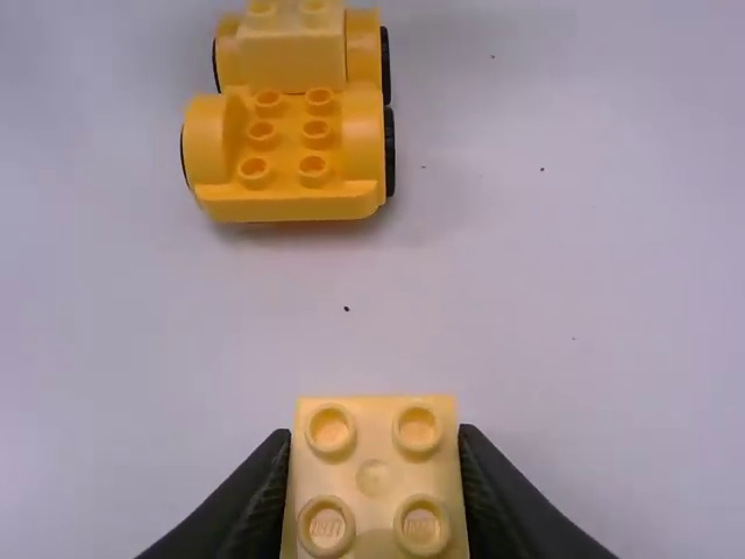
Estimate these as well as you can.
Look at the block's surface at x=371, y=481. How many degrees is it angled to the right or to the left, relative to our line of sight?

0 degrees

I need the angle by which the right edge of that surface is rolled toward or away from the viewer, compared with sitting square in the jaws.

1 degree away from the viewer

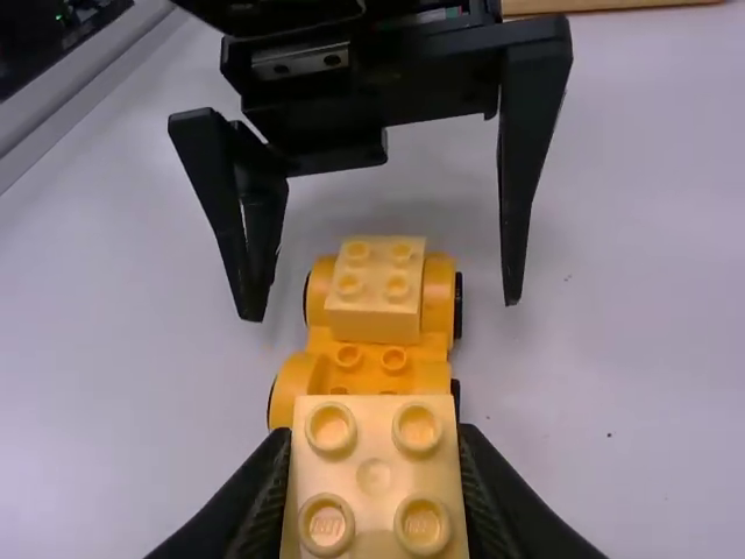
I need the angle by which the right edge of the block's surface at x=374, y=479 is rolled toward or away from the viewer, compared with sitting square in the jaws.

1 degree toward the viewer

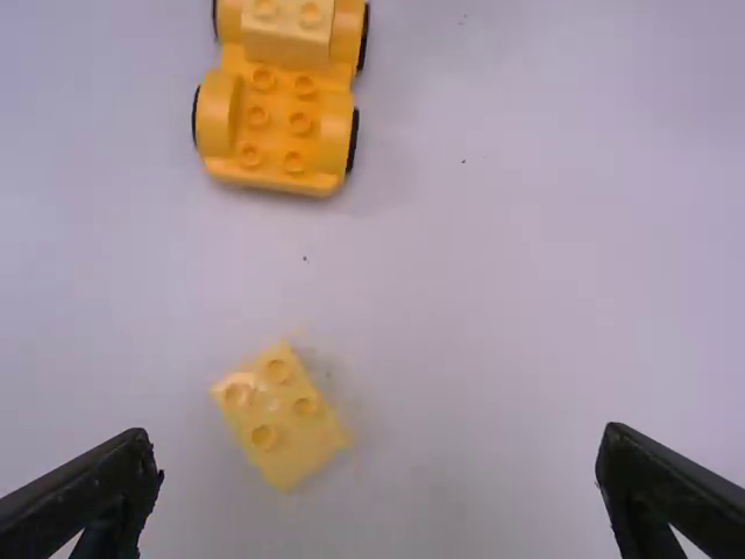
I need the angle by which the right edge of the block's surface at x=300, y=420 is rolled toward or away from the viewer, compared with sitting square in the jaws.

15 degrees away from the viewer

